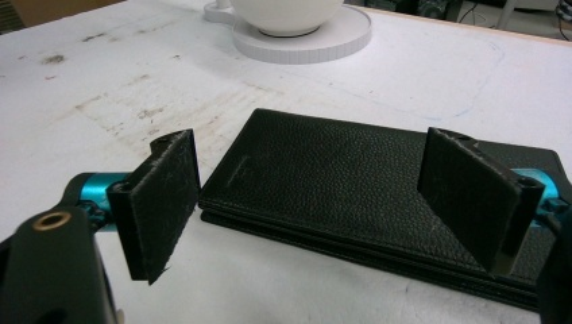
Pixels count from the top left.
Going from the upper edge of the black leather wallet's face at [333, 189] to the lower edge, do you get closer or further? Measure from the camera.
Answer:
closer
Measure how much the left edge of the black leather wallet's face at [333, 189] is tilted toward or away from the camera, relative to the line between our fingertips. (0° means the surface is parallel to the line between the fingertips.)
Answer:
5° away from the camera
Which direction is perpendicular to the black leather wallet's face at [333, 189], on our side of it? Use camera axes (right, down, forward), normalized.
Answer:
(-0.08, -0.68, -0.72)
